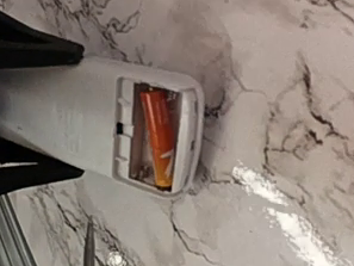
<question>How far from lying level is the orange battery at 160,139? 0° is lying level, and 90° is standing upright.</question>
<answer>15 deg</answer>
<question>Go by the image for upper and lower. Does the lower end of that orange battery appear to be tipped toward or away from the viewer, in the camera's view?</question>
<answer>Away from the viewer</answer>
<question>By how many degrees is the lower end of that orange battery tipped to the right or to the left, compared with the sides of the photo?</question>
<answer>To the right by 7 deg</answer>
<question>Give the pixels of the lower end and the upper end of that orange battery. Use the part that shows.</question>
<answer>166,189 and 154,89</answer>
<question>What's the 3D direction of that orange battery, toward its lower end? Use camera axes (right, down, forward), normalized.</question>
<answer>[0.11, 0.96, 0.27]</answer>
